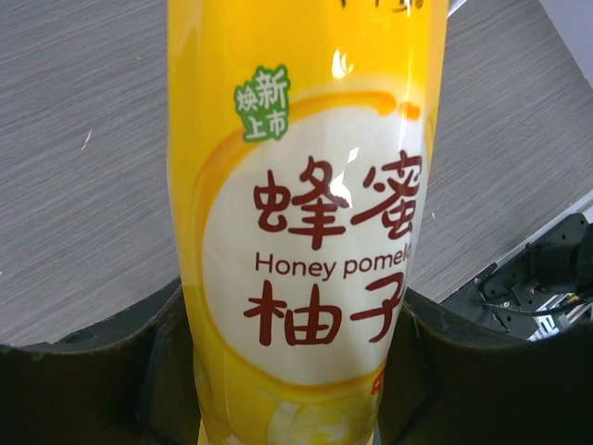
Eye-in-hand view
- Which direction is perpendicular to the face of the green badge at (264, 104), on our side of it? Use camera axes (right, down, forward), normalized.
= x=-0.18, y=0.27, z=-0.95
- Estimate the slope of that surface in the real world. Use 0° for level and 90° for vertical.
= 32 degrees
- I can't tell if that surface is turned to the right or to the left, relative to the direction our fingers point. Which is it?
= to the left
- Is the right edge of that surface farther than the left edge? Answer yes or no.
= no
